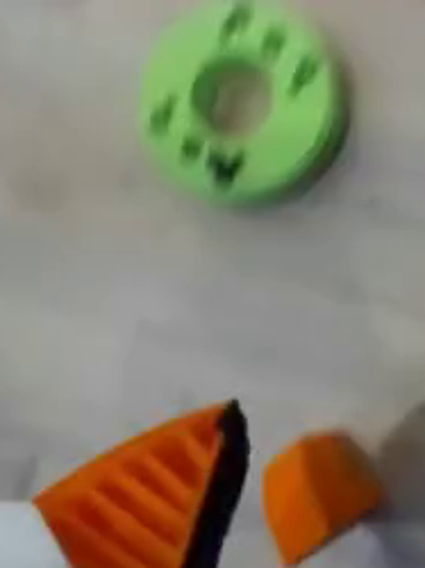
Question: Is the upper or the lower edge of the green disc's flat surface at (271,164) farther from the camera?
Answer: Upper.

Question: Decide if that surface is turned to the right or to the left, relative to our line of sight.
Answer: Left.

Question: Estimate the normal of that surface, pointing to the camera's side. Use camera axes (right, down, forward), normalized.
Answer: x=-0.43, y=-0.15, z=-0.89

